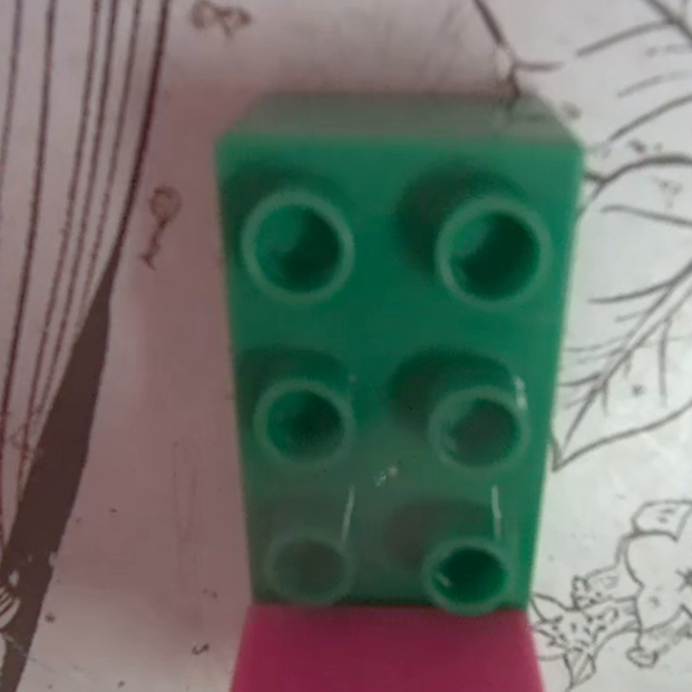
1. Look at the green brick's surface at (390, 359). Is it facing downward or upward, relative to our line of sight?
down
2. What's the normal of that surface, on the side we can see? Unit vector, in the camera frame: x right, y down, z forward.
x=-0.07, y=0.44, z=-0.89
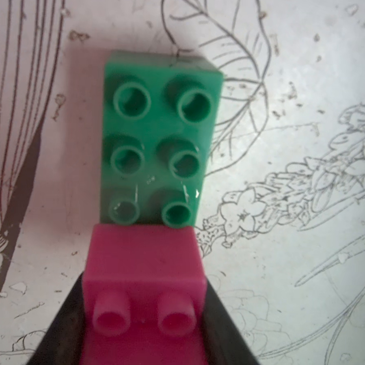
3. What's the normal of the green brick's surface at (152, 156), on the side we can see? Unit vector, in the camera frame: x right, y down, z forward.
x=0.13, y=0.50, z=-0.86
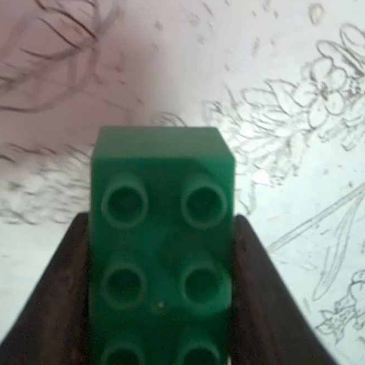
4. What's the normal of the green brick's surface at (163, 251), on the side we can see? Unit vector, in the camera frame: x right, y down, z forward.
x=0.06, y=0.35, z=-0.93
